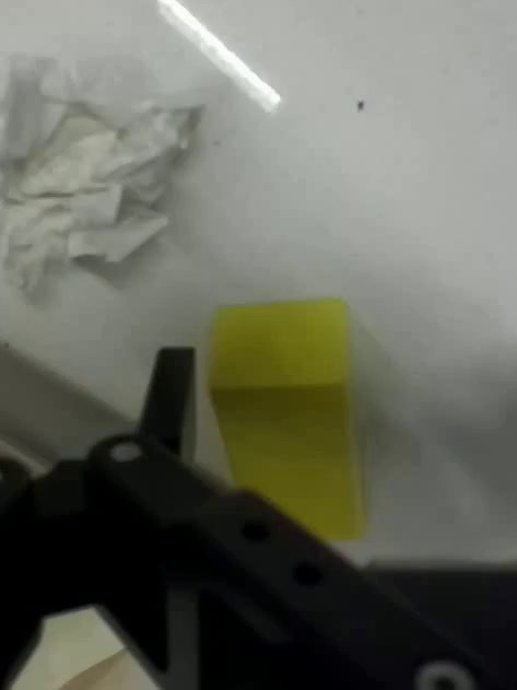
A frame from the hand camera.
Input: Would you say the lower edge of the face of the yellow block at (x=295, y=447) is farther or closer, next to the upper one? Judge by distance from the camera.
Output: Farther
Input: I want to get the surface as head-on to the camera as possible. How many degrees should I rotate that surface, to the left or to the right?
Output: Turn it 4 degrees to the right
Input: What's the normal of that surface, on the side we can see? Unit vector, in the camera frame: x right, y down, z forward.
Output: [-0.08, 0.59, -0.80]
